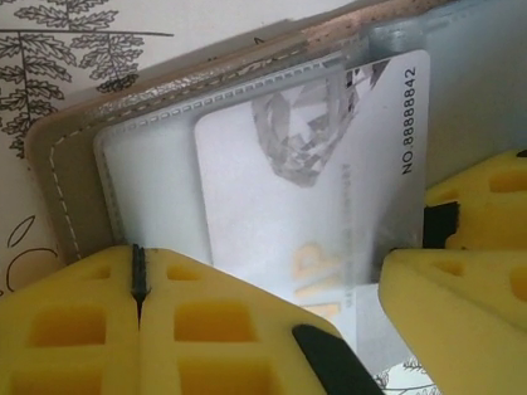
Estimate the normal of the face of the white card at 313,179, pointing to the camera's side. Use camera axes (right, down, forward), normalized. (0.51, 0.43, -0.74)
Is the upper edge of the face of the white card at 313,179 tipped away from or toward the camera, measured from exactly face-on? Toward
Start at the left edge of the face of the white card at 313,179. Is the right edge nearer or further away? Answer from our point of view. Further away
